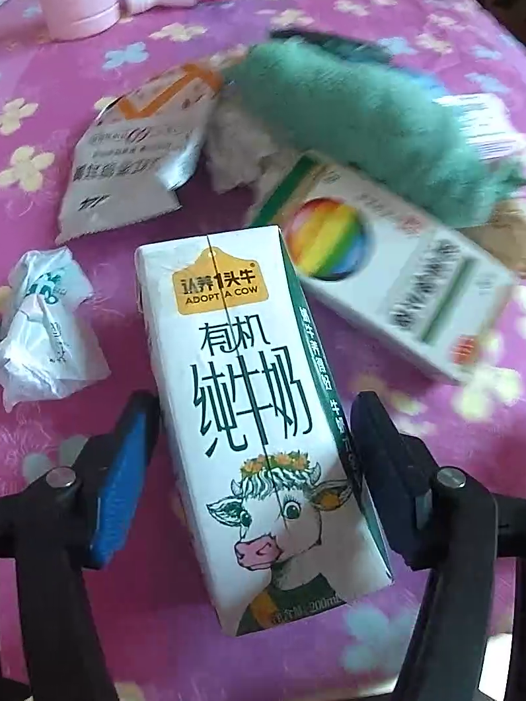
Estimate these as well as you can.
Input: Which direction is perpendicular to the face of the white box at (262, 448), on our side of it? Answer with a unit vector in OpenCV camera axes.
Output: (0.11, -0.34, -0.94)
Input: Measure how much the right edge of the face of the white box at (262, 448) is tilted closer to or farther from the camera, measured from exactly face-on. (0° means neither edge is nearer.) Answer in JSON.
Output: {"direction": "farther", "degrees": 6}
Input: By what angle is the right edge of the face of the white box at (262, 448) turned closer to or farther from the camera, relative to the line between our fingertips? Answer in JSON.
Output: {"direction": "farther", "degrees": 4}
